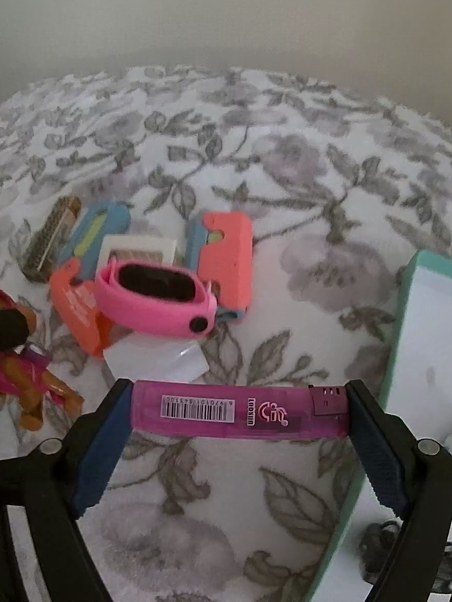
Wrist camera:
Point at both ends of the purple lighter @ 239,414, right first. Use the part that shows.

348,410 and 130,407

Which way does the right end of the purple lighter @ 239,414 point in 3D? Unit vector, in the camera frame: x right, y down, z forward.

[1.00, 0.04, 0.02]

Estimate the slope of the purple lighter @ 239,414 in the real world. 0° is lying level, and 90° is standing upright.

8 degrees

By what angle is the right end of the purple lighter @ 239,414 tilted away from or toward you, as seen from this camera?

5 degrees away from me

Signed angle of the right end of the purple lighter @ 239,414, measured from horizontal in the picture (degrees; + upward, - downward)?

-1

